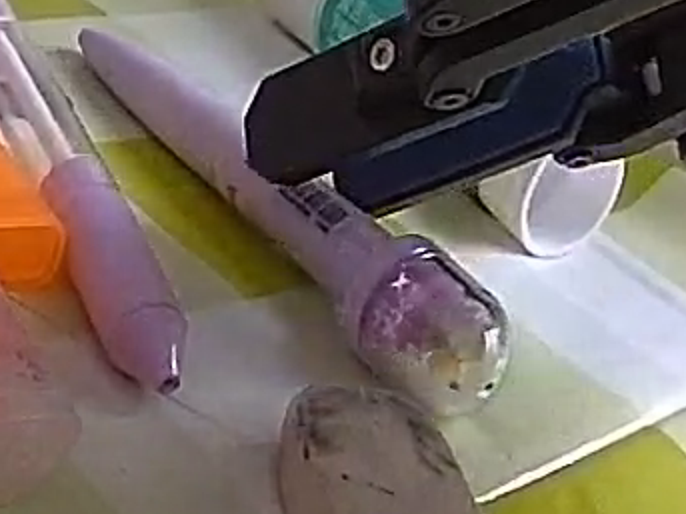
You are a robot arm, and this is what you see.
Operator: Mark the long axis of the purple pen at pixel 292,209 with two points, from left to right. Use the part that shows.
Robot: 80,36 and 492,391
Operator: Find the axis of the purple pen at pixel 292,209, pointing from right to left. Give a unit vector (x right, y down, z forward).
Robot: [-0.57, -0.46, 0.67]
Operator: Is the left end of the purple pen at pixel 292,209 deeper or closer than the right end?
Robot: Deeper.
